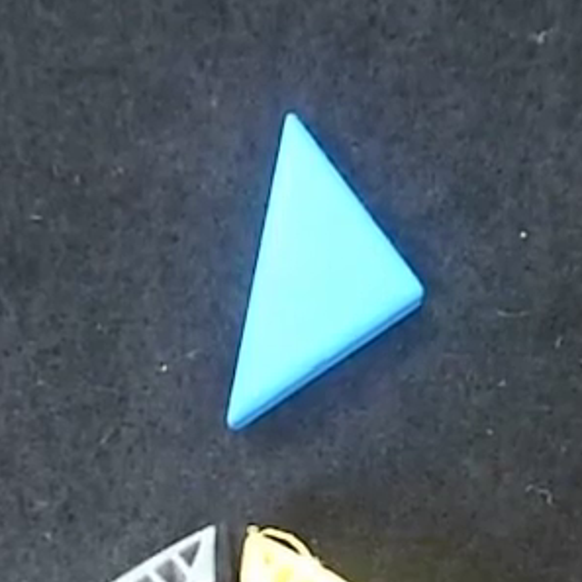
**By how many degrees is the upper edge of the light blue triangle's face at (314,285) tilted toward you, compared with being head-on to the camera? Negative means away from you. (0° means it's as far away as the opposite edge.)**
-13

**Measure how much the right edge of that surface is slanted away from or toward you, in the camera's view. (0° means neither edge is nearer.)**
toward me by 3 deg

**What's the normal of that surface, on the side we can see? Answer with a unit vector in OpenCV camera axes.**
x=-0.08, y=-0.23, z=-0.97

